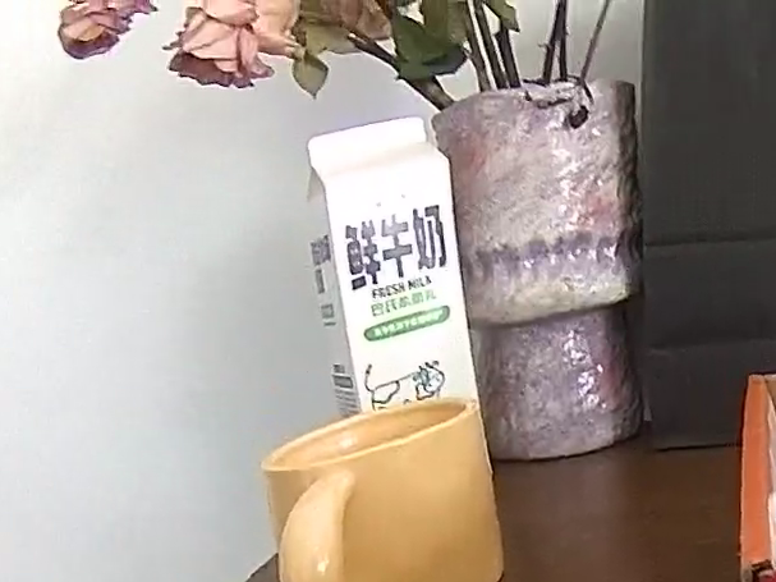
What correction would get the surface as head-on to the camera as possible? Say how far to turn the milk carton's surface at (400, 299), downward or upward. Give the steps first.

Normal (right, down, forward): [0.25, -0.04, -0.97]
Result: turn it 2° down

